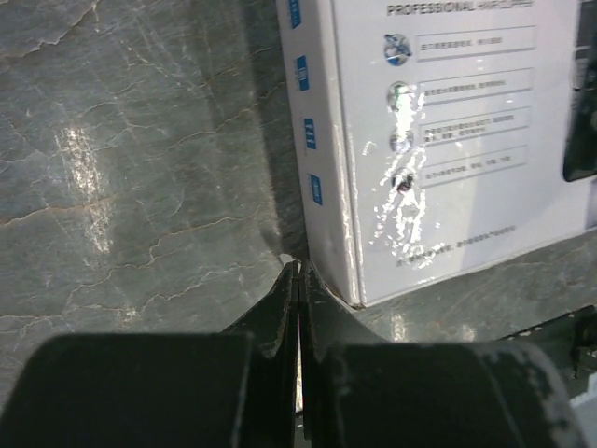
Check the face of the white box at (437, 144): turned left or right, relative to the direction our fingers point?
right
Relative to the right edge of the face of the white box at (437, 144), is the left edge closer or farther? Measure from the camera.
closer
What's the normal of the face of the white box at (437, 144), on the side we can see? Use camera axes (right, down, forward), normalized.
x=0.34, y=0.26, z=-0.90
